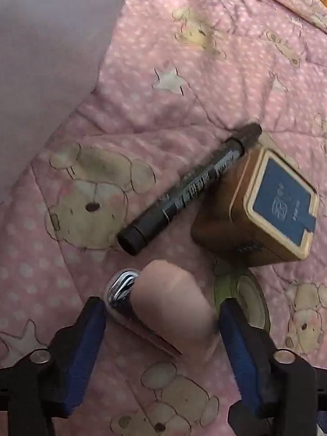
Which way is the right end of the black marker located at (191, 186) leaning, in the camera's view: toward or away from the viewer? Away.
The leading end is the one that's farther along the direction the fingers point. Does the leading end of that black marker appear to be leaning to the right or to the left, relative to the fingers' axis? Right.
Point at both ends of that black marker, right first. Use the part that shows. (259, 125) and (123, 249)
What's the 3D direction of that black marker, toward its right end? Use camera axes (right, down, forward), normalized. (0.64, -0.60, 0.48)
